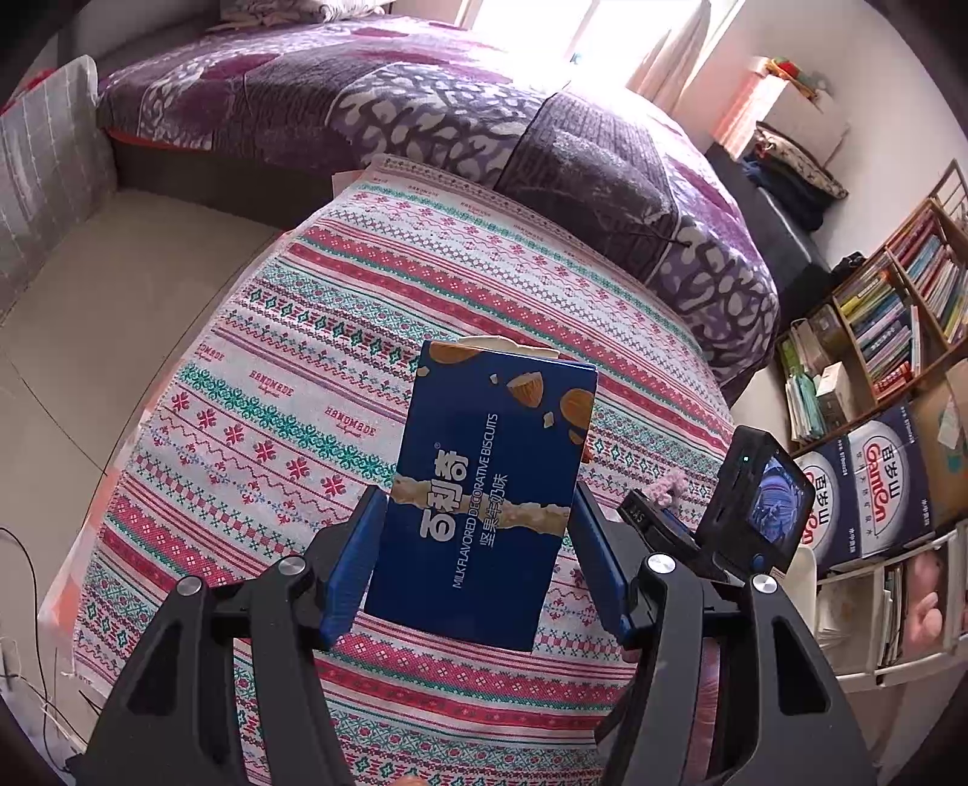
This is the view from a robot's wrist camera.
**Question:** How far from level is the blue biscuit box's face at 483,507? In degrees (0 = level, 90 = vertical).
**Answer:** 27 deg

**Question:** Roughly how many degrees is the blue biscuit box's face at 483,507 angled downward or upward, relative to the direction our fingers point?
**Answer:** 22 deg upward

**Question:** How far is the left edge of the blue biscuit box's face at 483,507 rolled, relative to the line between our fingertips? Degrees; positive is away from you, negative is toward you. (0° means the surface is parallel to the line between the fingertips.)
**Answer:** 3

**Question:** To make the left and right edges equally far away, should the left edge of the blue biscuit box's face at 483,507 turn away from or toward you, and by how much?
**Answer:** Turn it 1 deg toward me

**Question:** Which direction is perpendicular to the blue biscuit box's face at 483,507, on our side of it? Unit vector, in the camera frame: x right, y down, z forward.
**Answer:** [-0.02, -0.14, -0.99]

